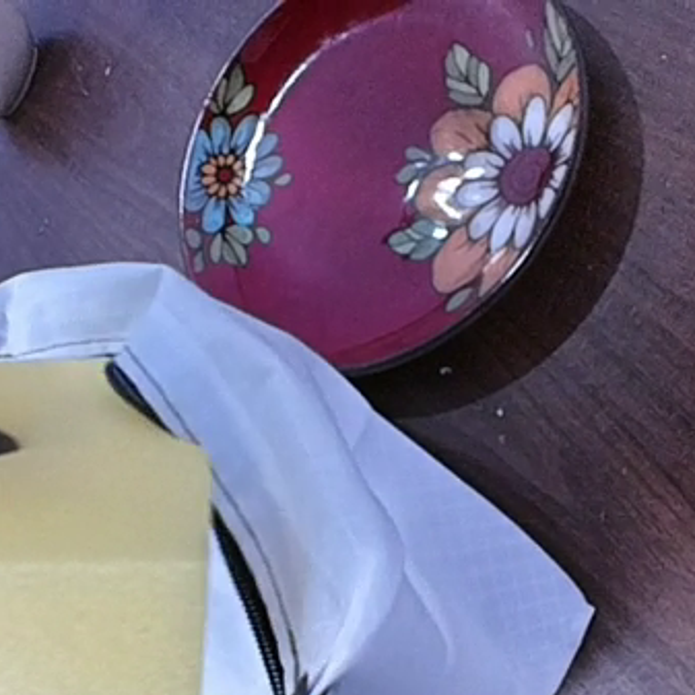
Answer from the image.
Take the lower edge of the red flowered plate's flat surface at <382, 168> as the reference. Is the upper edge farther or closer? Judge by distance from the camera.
Farther.

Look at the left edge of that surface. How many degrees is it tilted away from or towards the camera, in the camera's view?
37 degrees away from the camera.

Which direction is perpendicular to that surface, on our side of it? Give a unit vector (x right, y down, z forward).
[-0.60, -0.20, -0.78]

